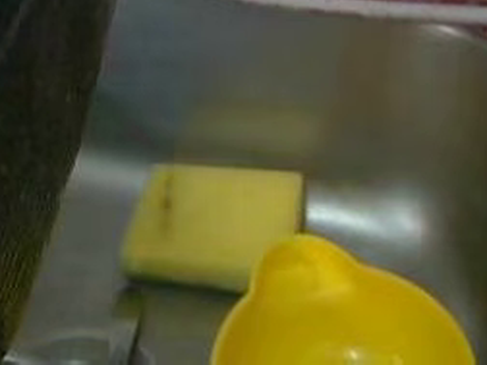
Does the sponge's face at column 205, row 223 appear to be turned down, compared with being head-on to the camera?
Nope.
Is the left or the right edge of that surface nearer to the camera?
Right.
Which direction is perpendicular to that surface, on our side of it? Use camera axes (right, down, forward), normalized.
(-0.14, -0.62, -0.77)
